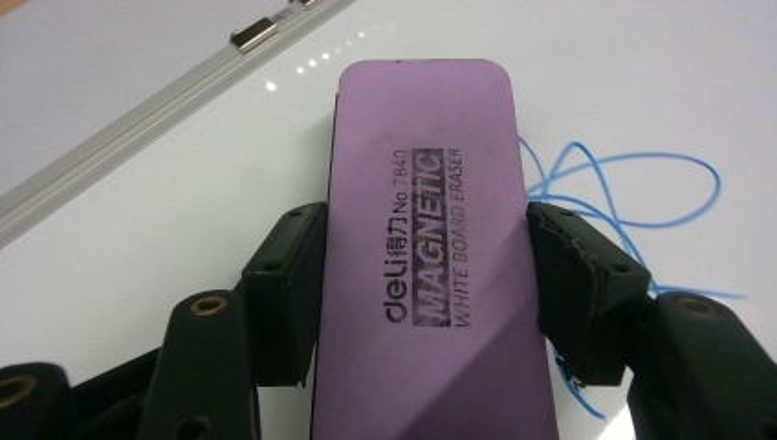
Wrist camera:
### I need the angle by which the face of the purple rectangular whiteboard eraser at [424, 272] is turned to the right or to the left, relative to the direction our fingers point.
Left by 2°.

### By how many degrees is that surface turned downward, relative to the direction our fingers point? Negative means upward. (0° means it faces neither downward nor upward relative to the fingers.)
-39

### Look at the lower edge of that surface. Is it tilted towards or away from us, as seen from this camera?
Towards.

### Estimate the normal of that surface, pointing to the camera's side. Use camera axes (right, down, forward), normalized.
x=-0.02, y=-0.37, z=-0.93

